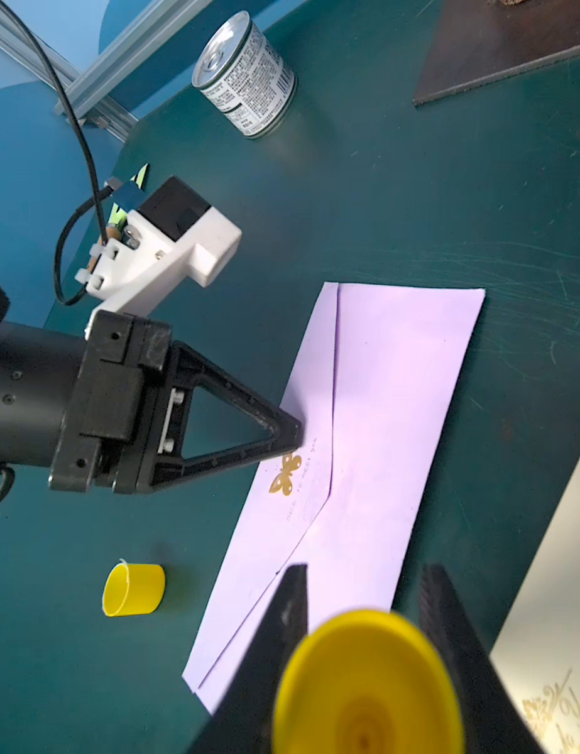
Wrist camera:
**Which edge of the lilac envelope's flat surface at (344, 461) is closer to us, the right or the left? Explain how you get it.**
Normal (right, down, forward): [-0.67, -0.34, -0.66]
Result: The right edge.

